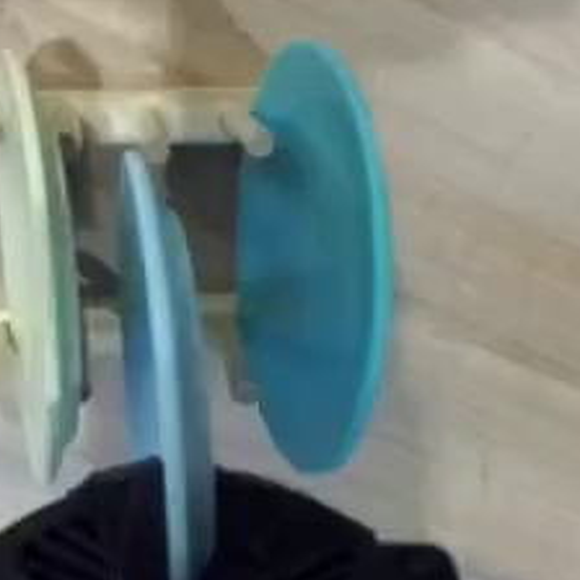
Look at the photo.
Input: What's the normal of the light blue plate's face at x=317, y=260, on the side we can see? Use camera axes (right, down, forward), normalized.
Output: [-0.95, 0.04, -0.32]
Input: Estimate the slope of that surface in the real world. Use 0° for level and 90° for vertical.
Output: 81 degrees
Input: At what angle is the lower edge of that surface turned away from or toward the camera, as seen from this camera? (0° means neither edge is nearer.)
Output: 5 degrees away from the camera
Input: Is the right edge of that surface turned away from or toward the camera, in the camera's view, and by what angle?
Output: 70 degrees toward the camera
